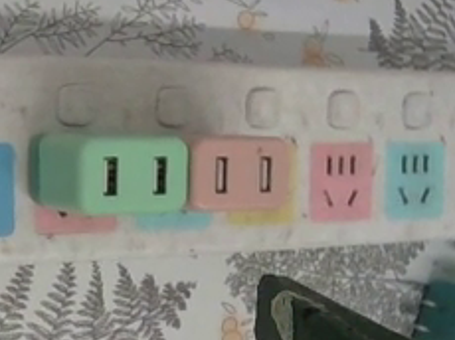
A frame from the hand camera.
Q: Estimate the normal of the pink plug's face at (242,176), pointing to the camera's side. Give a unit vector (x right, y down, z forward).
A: (0.58, 0.07, -0.81)
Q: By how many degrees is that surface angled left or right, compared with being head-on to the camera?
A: 36 degrees right
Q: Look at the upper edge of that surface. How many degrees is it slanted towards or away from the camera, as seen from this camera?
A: 5 degrees towards
